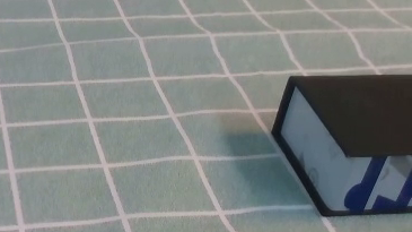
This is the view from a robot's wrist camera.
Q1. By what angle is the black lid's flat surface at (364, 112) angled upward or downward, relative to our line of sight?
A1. Upward by 58°

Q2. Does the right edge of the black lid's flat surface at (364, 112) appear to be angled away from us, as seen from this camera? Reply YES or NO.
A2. YES

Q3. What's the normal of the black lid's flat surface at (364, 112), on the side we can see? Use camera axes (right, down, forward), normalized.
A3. x=0.17, y=-0.81, z=-0.56

